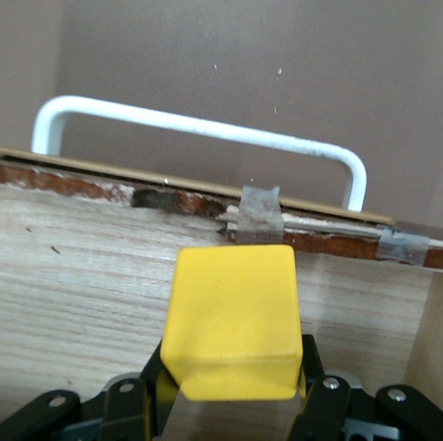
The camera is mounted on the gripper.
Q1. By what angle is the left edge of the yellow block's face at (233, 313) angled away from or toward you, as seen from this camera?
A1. 7° away.

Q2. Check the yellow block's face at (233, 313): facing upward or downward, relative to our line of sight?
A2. Up.

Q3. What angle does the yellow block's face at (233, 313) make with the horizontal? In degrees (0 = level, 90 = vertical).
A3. 39°.

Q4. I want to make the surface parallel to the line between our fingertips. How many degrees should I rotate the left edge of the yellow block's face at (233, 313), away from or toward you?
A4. Turn it 3° toward me.

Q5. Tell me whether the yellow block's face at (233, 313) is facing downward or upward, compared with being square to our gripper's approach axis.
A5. Up.

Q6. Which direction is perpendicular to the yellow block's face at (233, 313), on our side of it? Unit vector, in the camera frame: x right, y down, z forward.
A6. [-0.16, -0.44, -0.88]

